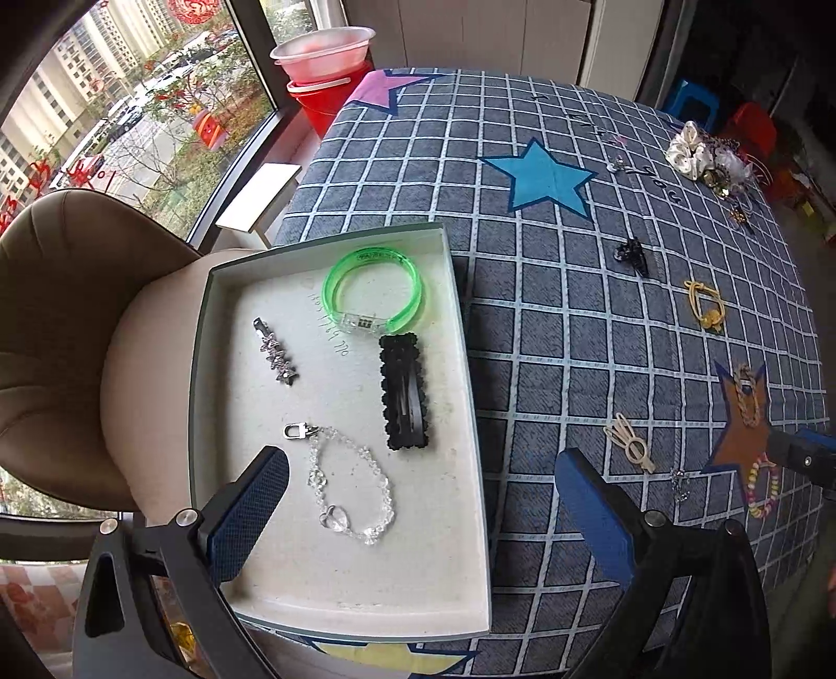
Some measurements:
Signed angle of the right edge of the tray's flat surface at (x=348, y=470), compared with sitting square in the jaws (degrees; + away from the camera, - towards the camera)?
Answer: -5
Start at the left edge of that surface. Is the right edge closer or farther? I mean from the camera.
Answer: closer
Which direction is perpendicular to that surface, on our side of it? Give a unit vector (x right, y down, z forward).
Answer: [-0.08, -0.34, -0.94]
